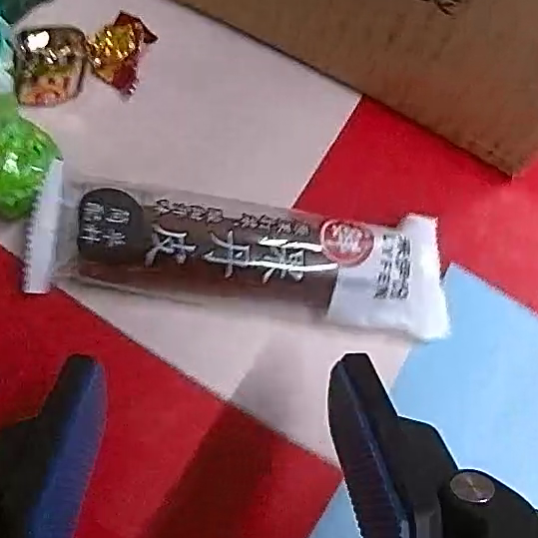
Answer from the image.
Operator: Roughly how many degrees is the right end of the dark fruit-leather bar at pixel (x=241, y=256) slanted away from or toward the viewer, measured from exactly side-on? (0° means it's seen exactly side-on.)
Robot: away by 8 degrees
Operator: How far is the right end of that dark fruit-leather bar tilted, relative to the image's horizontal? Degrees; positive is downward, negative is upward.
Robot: 10
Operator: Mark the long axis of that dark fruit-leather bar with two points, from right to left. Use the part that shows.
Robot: (x=454, y=291) and (x=29, y=217)
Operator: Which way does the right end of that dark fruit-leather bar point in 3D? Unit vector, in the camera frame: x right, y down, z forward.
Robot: (0.97, 0.17, 0.16)
